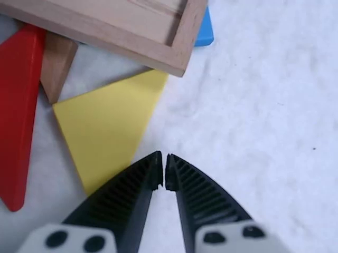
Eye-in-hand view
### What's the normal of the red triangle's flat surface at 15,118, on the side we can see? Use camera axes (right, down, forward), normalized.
(0.13, 0.01, -0.99)

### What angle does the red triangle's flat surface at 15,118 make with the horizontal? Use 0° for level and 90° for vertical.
3 degrees

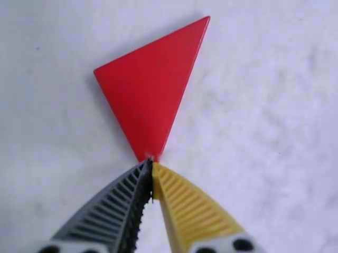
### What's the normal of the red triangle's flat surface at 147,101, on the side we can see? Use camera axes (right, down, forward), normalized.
(0.00, 0.11, -0.99)

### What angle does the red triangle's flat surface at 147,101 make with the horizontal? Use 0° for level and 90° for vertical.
2 degrees

